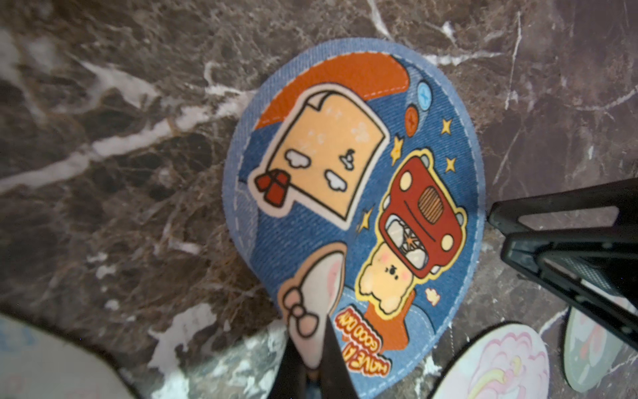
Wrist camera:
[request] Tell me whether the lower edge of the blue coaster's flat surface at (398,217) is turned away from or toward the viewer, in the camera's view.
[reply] away from the viewer
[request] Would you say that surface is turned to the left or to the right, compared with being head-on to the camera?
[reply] to the right
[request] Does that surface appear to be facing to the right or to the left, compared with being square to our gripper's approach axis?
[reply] to the right
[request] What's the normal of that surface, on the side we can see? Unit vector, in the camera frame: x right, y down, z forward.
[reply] [0.42, 0.15, -0.89]
